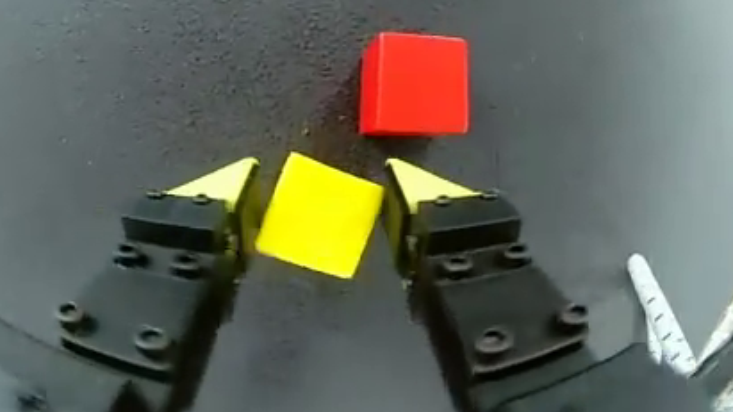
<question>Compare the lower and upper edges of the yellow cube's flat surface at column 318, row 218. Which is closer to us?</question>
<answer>upper</answer>
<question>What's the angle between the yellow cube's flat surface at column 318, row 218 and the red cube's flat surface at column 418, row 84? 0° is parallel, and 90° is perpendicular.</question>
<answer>2 deg</answer>
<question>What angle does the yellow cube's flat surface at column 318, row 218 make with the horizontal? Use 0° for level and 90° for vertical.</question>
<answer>2 deg</answer>
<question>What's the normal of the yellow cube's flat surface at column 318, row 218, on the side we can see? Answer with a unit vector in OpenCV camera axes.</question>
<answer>(0.20, 0.14, -0.97)</answer>
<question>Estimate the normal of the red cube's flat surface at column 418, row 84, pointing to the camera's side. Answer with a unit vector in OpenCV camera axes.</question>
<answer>(0.18, 0.16, -0.97)</answer>
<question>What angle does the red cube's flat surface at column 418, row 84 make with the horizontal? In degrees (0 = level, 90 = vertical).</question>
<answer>1 deg</answer>
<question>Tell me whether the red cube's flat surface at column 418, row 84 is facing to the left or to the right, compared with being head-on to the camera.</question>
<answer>right</answer>
